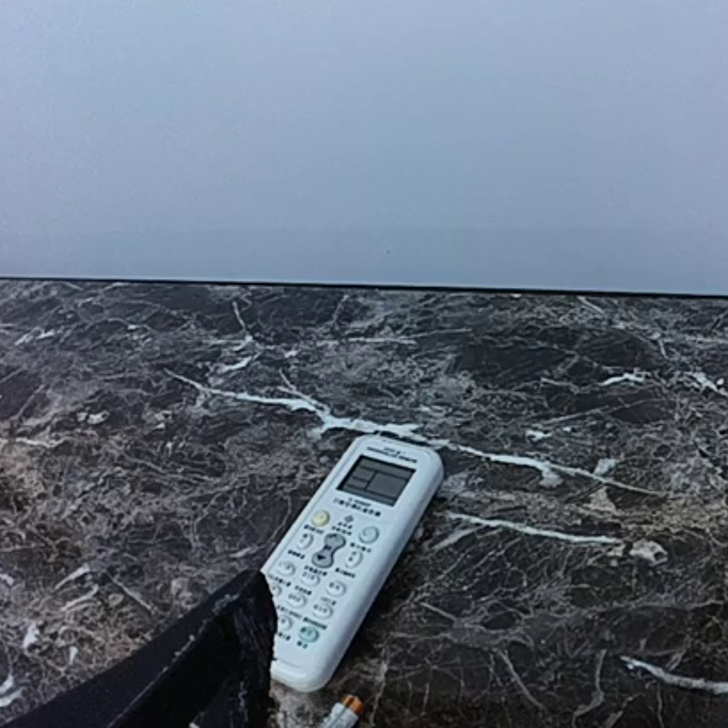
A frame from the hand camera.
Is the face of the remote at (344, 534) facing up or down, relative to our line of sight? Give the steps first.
Normal (right, down, forward): [-0.17, -0.79, -0.58]
Result: Up
